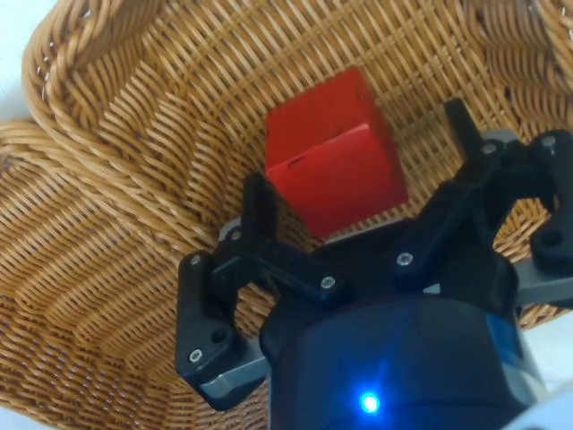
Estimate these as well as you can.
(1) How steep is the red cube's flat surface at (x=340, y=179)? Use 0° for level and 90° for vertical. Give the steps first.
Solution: Normal (right, down, forward): [0.01, 0.66, -0.75]
Up: [0.06, 0.68, -0.73]
Result: 3°
